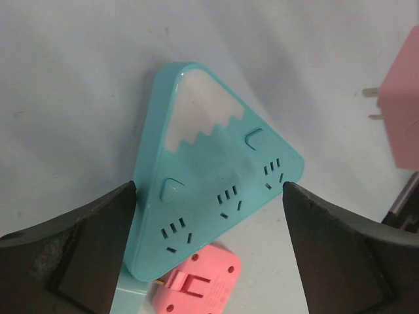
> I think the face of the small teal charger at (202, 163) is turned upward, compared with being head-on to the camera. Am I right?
no
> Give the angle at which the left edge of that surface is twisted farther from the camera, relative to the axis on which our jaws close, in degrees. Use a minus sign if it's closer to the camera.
-29
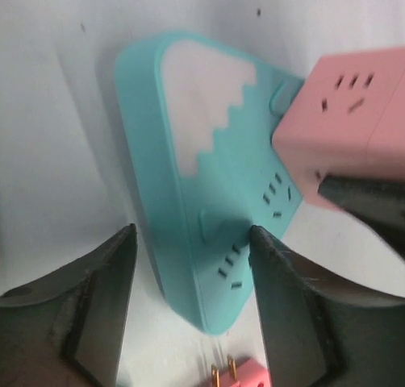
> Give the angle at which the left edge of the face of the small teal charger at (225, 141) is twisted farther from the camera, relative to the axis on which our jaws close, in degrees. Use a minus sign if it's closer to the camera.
-37
